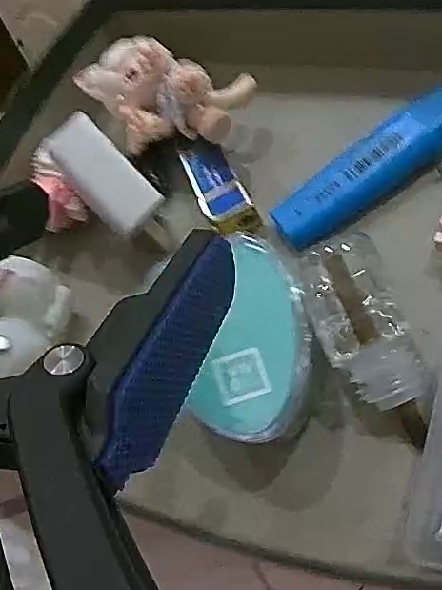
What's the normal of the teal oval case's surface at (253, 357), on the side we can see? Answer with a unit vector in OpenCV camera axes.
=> x=-0.35, y=-0.33, z=-0.88
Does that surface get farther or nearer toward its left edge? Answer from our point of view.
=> Farther
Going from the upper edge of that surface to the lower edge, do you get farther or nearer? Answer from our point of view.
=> Nearer
